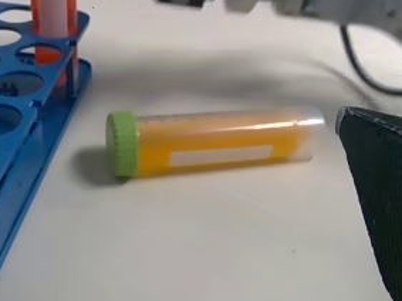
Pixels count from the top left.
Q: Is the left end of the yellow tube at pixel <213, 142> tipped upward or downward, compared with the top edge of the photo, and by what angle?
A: 4 deg down
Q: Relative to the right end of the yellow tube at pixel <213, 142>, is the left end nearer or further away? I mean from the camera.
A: nearer
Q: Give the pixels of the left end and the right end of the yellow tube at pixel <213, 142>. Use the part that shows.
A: <107, 150> and <325, 134>
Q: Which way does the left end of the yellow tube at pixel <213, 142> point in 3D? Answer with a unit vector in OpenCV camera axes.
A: [-0.96, 0.08, -0.28]
